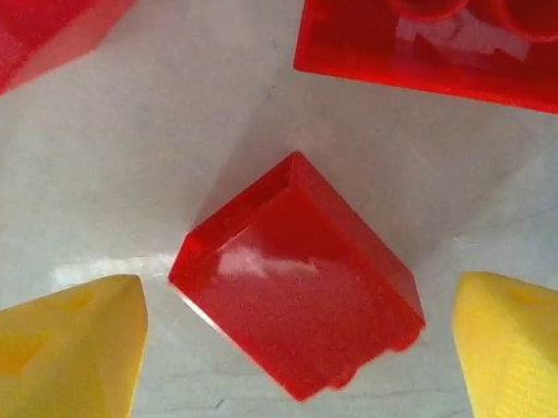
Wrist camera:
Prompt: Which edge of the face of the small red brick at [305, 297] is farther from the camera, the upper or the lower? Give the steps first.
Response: Normal (right, down, forward): (-0.06, 0.48, -0.87)
Result: lower

